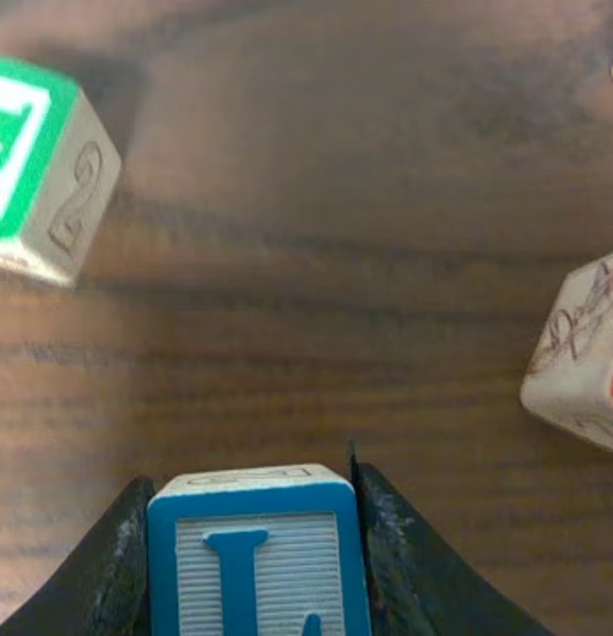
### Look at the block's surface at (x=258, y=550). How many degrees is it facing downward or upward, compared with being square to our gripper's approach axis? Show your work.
Normal (right, down, forward): x=0.19, y=-0.23, z=-0.96
Fingers: x=-0.09, y=-0.42, z=0.90
Result: Upward by 38 degrees

